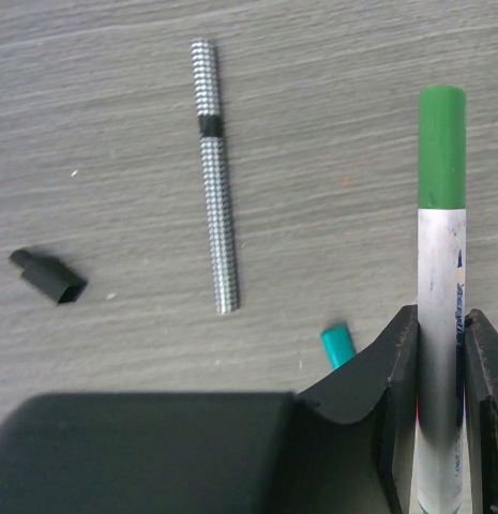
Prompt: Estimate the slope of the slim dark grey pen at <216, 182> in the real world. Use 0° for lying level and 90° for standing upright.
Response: 0°

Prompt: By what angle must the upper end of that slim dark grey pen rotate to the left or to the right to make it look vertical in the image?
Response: turn it to the right by 6°

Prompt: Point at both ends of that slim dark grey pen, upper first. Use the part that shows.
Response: <202, 39> and <229, 313>

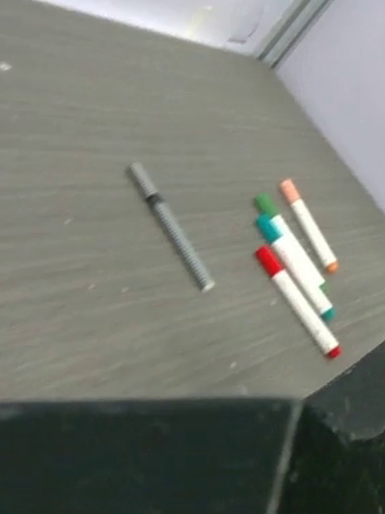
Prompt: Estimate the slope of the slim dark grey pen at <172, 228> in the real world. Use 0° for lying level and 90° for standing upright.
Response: 1°

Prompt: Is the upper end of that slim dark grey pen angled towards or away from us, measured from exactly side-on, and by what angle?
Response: away from us by 28°

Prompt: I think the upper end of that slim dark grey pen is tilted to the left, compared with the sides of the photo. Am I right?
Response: yes

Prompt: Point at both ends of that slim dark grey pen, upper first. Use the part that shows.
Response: <131, 163> and <210, 289>

